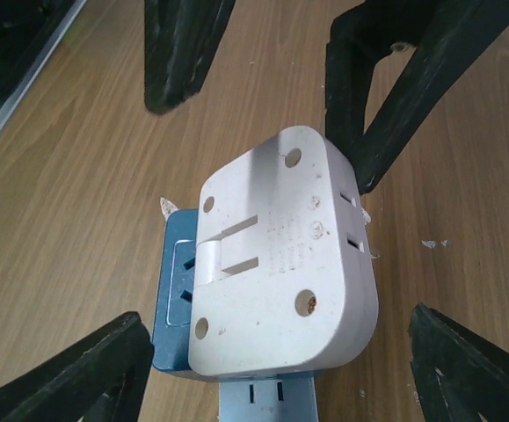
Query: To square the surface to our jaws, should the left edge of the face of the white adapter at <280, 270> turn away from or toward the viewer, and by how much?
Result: turn it toward the viewer by 39°
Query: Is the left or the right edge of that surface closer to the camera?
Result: right
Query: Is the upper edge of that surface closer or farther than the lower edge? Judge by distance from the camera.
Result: farther
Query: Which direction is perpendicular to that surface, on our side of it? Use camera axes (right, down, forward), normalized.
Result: [-0.68, -0.33, -0.65]
